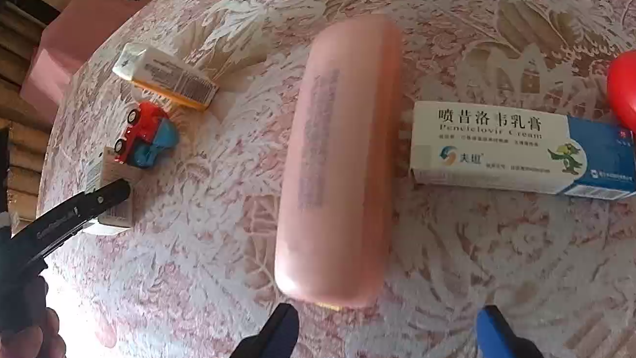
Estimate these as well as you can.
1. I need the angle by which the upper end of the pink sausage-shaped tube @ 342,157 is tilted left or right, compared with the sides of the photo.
7° right
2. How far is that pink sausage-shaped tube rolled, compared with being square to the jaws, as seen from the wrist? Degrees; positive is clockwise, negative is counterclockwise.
5
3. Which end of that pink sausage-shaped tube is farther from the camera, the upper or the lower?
upper
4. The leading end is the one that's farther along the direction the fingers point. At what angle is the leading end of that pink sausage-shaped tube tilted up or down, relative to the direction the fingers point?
73° up
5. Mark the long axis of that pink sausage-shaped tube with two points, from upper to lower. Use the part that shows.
364,12 and 329,306
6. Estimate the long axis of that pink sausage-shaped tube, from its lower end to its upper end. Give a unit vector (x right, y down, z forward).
x=0.11, y=-0.98, z=0.18
